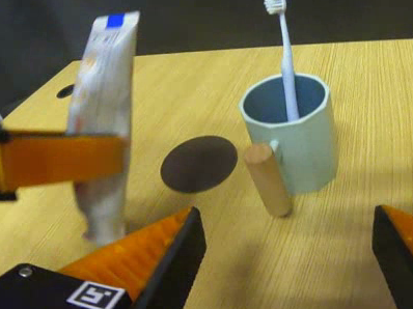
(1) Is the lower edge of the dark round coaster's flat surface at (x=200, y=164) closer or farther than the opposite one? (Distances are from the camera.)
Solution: Closer
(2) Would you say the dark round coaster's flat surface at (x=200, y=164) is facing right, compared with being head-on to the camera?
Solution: No
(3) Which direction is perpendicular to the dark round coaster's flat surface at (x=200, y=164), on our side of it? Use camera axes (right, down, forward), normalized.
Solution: x=-0.36, y=-0.66, z=-0.65
